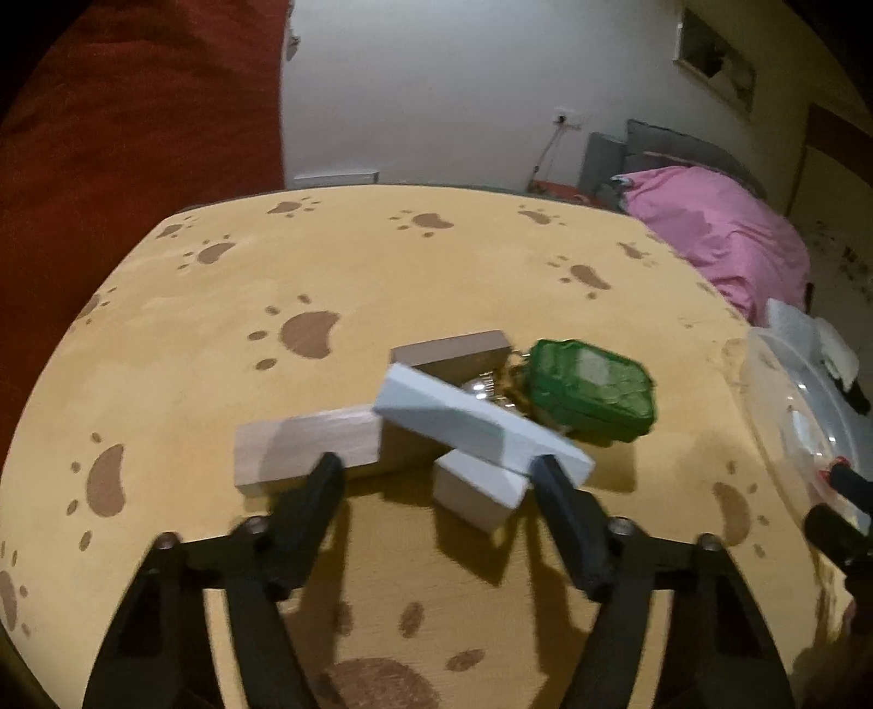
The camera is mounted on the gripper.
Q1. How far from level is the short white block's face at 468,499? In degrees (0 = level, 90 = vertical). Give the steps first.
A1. Normal (right, down, forward): [-0.55, 0.47, -0.69]
Up: [0.10, -0.71, -0.70]
Result: 85 deg

